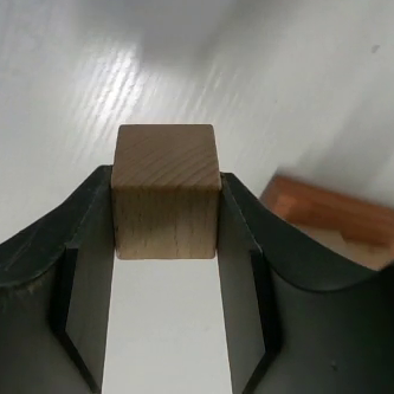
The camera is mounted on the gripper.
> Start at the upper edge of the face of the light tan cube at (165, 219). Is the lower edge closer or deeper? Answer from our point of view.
Deeper
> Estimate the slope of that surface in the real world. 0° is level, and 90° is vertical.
6°
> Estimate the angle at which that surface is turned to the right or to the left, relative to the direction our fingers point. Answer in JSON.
{"direction": "left", "degrees": 1}
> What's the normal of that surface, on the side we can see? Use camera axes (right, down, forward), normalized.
[0.03, 0.71, -0.70]
